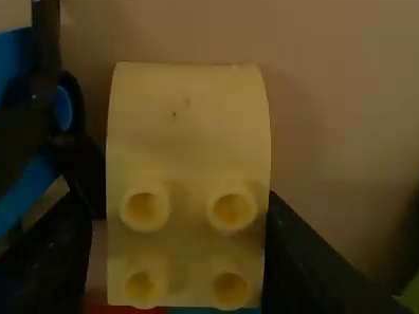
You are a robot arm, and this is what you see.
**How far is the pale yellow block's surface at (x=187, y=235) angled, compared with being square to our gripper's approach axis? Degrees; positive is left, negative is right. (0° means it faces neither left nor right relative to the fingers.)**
-1

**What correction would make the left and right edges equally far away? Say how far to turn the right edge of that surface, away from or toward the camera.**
Turn it toward the camera by 4 deg

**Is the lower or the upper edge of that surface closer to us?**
The upper edge

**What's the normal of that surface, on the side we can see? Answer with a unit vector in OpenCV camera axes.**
x=0.11, y=0.31, z=-0.94

